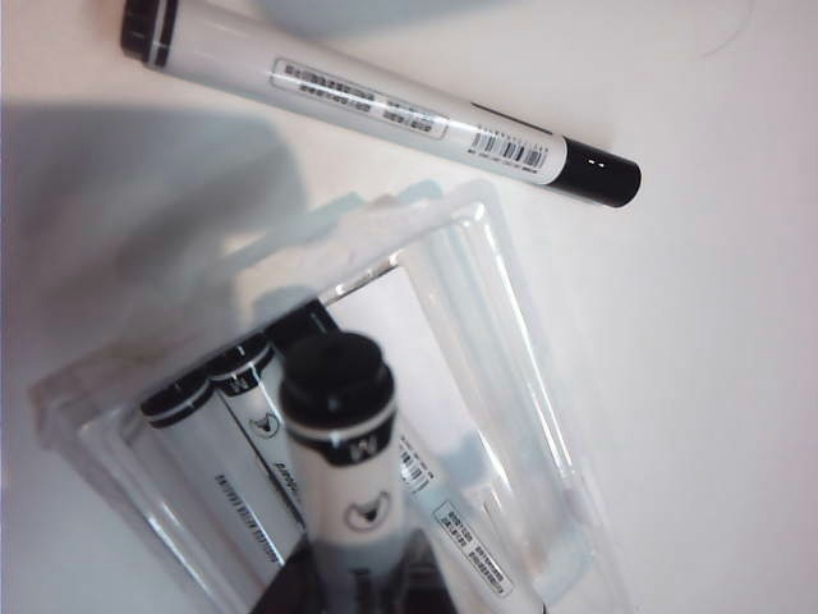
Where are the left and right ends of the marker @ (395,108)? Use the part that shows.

(123,17) and (638,189)

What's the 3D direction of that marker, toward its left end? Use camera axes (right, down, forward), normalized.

x=-0.87, y=-0.13, z=-0.48

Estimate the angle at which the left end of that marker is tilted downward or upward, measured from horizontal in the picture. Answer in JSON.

{"direction": "up", "degrees": 18}

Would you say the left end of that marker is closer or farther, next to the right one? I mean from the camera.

Closer

